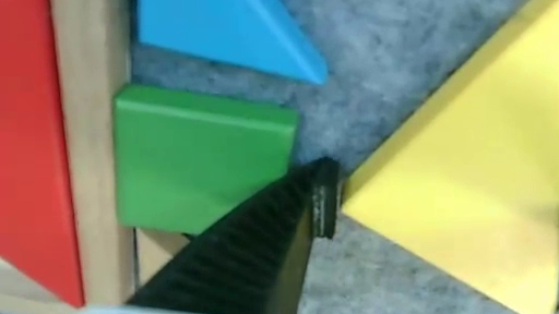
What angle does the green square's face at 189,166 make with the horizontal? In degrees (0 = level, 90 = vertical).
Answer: 1 deg
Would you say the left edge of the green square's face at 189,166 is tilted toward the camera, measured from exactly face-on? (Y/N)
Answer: N
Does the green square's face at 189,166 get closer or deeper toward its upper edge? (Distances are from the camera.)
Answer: closer
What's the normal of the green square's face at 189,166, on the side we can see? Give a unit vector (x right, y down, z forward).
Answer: (-0.18, 0.62, -0.76)
